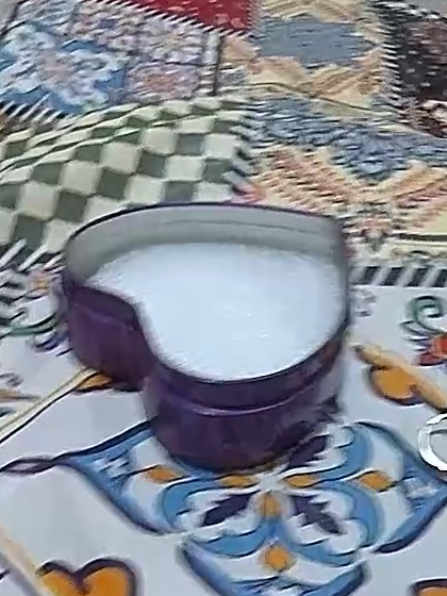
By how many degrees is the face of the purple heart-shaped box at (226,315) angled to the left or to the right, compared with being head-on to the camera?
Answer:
3 degrees right
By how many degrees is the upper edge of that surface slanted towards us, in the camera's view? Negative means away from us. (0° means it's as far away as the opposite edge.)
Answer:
-51
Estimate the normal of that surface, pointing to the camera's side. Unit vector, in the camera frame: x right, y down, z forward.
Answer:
(0.03, -0.79, -0.61)
